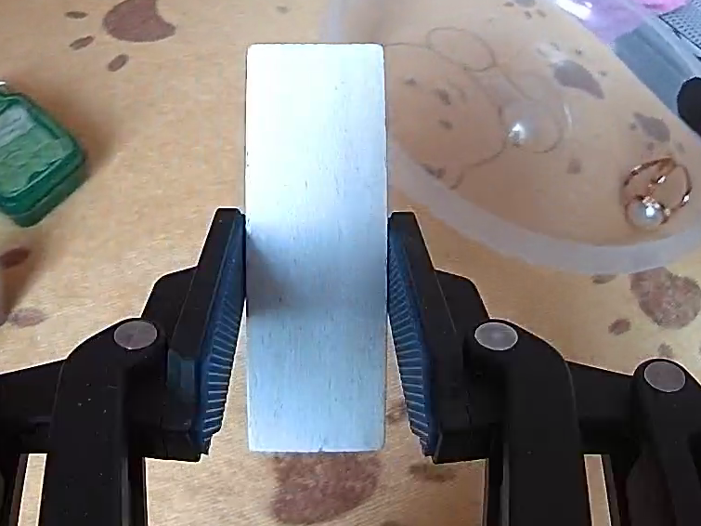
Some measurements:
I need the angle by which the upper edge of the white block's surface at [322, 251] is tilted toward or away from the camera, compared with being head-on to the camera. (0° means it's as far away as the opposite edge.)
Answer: Toward by 4 deg.
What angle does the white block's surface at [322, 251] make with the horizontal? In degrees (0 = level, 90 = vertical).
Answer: 34 deg.
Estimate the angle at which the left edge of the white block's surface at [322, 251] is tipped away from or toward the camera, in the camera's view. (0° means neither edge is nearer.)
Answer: Toward by 1 deg.
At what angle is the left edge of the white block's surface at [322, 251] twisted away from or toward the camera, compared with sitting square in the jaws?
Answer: Away by 1 deg.
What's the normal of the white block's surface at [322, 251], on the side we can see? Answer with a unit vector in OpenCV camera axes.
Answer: x=0.06, y=0.09, z=-0.99
